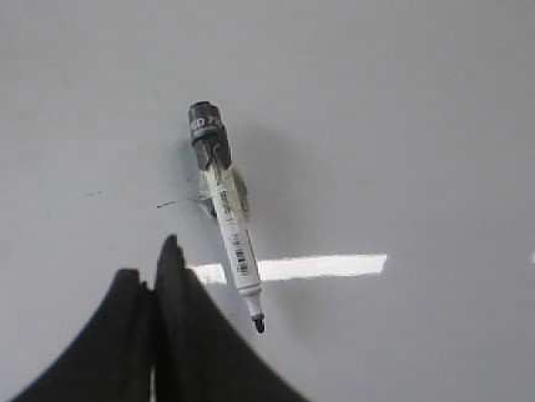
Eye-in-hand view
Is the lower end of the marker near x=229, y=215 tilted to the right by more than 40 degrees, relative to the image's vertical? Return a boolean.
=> false
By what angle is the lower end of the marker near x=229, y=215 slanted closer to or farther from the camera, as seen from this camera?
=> 2 degrees closer to the camera
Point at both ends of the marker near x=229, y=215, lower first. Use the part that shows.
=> x=261, y=332 and x=199, y=102
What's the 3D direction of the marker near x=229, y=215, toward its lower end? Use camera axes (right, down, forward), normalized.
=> x=0.26, y=0.96, z=-0.05
